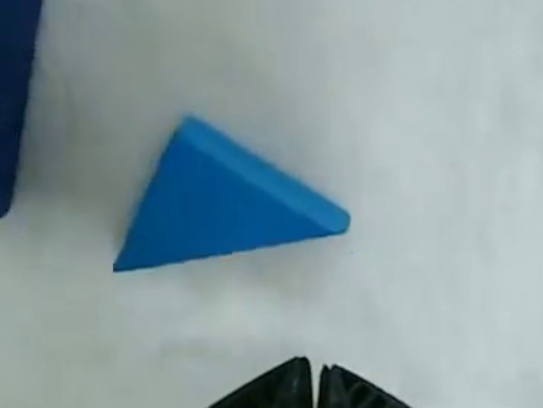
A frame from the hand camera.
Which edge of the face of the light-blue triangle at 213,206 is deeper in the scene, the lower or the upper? lower
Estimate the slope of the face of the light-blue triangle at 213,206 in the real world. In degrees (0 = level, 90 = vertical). 4 deg
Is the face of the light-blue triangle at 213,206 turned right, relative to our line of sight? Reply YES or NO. NO
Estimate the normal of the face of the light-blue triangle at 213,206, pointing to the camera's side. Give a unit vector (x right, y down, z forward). [-0.27, 0.41, -0.87]
